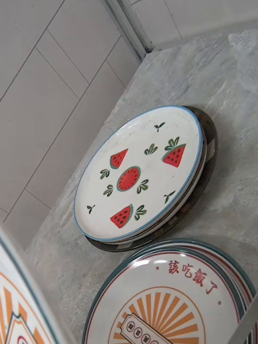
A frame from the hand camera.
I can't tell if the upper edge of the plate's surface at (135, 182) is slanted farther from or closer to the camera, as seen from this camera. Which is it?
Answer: Farther from the camera.
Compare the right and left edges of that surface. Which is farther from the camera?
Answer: The left edge.
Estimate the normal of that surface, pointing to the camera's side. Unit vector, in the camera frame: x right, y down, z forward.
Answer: (-0.56, -0.60, -0.57)
